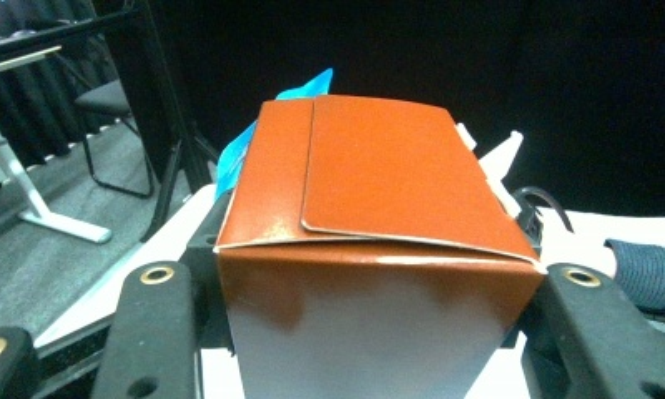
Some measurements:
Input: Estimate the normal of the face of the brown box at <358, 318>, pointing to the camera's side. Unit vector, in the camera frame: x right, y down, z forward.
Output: [0.01, 0.58, -0.81]
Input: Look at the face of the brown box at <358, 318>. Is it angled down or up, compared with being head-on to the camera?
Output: down
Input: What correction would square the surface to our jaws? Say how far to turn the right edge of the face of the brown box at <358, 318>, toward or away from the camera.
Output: turn it away from the camera by 2 degrees
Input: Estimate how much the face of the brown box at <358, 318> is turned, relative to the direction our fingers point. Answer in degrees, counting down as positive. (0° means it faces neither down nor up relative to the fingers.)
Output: 18
